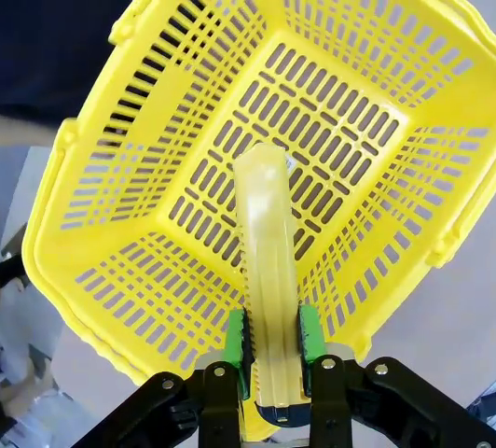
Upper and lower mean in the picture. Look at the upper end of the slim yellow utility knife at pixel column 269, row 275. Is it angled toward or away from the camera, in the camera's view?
Toward the camera
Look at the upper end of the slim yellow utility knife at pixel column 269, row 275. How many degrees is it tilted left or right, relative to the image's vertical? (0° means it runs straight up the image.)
5 degrees left
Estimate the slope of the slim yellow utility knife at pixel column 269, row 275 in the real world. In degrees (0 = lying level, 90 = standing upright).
1 degree
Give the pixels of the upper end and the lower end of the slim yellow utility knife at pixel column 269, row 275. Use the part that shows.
column 256, row 143 and column 281, row 407
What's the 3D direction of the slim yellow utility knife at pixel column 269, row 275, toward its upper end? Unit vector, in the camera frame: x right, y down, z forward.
[-0.10, -0.98, -0.17]
